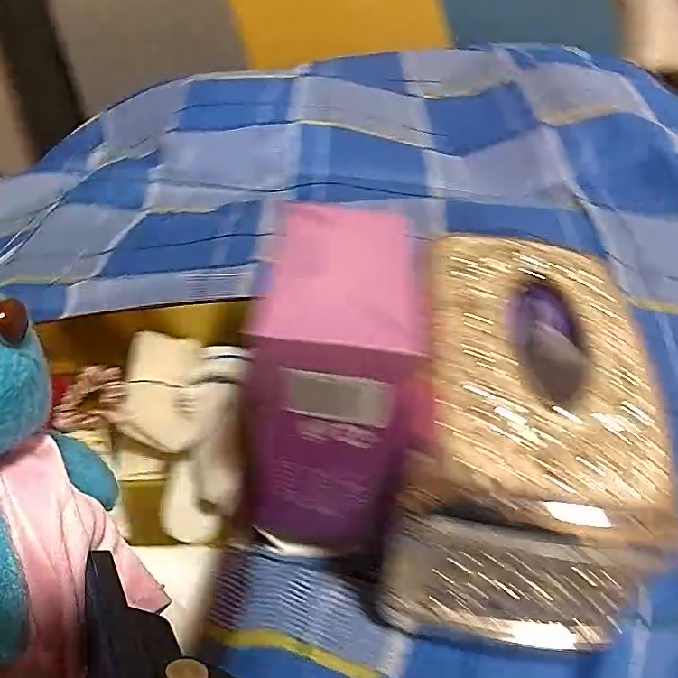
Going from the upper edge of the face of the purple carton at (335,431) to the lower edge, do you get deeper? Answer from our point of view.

yes

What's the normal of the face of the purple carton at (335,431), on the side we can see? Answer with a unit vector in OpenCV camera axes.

(-0.10, 0.61, -0.79)

